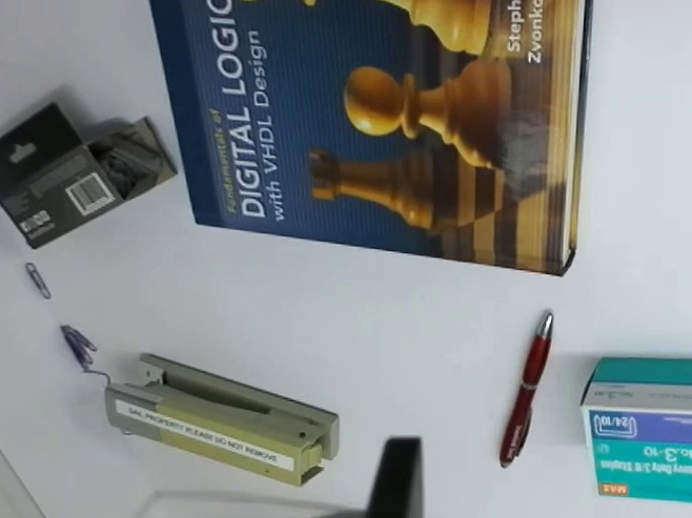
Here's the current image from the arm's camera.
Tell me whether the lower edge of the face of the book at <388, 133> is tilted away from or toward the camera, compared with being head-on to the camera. Away from the camera
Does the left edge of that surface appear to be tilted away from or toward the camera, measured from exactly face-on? Away from the camera
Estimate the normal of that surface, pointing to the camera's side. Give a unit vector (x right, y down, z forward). [-0.46, 0.36, -0.81]
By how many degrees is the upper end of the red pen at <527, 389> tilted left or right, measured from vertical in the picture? Right by 16 degrees
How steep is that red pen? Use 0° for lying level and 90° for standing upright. 0 degrees
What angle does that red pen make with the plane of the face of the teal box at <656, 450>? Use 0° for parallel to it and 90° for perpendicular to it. 2 degrees
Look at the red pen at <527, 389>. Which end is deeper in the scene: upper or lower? The lower end
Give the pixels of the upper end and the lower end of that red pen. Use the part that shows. <549, 311> and <506, 468>
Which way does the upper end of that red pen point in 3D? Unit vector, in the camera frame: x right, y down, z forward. [0.09, -0.88, -0.47]
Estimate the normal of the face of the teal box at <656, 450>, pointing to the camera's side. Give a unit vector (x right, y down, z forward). [-0.46, 0.41, -0.79]
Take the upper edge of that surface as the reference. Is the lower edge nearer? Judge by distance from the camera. No
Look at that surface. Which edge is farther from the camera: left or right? The left edge
